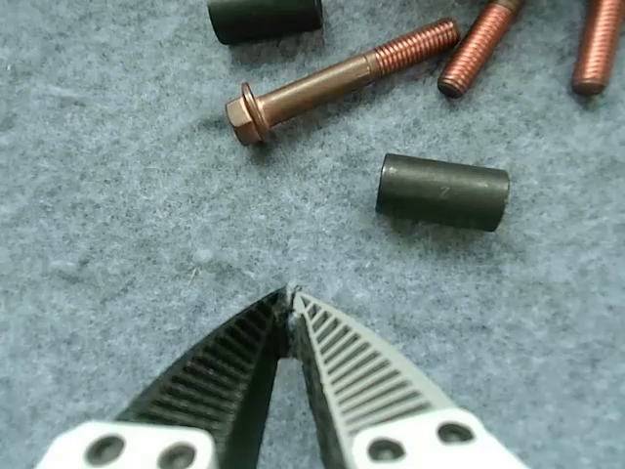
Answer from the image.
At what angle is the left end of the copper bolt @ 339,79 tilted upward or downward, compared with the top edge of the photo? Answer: 24° downward
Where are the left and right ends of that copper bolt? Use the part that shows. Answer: 232,126 and 457,26
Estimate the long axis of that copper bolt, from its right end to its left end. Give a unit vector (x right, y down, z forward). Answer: [-0.91, 0.41, -0.02]
